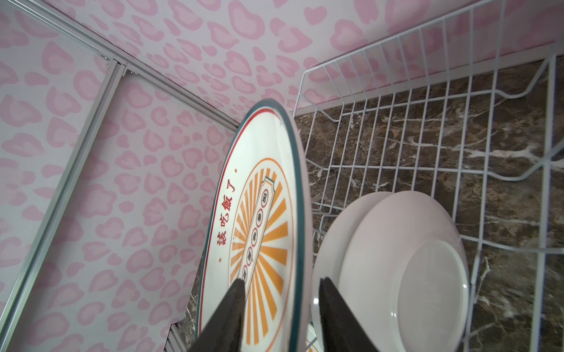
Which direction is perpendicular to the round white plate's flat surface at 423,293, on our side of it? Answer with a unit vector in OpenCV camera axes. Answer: [0.40, -0.05, -0.91]
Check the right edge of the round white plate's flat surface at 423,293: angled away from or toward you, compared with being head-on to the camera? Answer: Away.
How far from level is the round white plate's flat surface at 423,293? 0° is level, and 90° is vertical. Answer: 68°.
